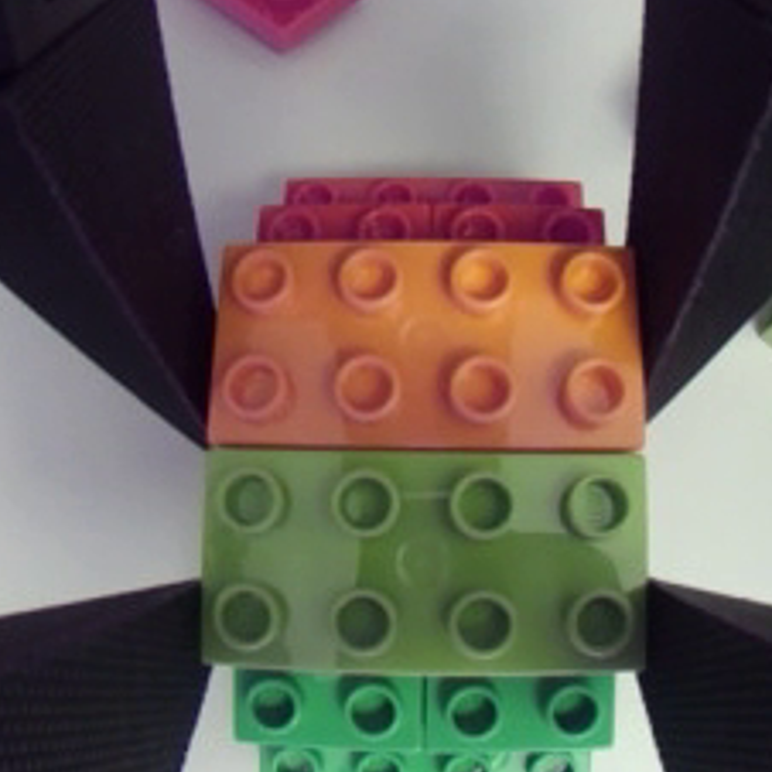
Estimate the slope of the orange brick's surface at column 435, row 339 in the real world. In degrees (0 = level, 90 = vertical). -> 3°.
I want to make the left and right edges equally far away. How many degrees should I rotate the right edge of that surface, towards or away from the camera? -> 0°.
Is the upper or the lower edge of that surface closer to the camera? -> The lower edge.
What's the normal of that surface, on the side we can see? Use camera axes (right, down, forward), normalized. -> (-0.06, -0.22, -0.97)
